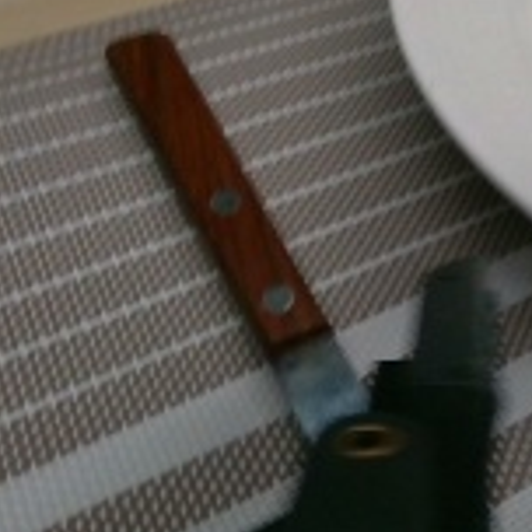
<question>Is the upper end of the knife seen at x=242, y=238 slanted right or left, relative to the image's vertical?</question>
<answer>left</answer>
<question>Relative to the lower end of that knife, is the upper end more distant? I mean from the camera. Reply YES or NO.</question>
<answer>YES</answer>
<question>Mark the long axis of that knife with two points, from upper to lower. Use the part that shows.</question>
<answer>x=132, y=33 and x=342, y=424</answer>
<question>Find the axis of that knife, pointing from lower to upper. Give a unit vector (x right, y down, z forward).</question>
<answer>[-0.39, -0.73, 0.56]</answer>
